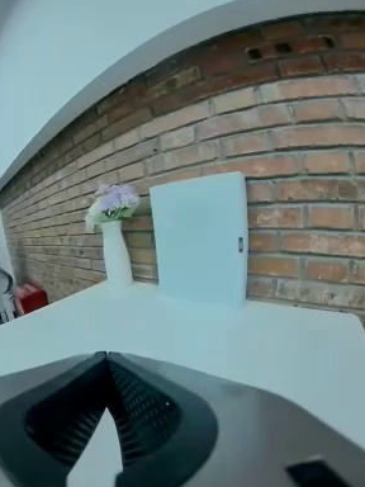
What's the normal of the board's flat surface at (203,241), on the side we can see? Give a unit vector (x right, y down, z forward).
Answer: x=-0.42, y=0.19, z=-0.89
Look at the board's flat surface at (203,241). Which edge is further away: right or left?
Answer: Left.
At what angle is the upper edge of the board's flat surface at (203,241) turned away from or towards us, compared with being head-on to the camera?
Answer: Towards by 11 degrees.
